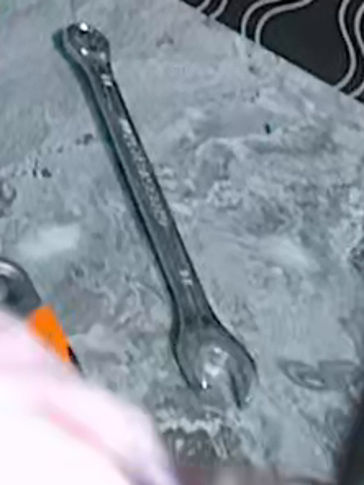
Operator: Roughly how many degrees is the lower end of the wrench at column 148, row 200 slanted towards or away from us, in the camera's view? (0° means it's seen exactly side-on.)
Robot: 38° towards
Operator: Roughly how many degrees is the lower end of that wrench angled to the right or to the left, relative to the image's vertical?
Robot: 22° right
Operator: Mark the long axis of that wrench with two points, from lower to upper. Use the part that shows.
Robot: column 231, row 408 and column 76, row 22
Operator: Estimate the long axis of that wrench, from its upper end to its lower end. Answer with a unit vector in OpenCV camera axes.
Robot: [0.31, 0.76, -0.57]
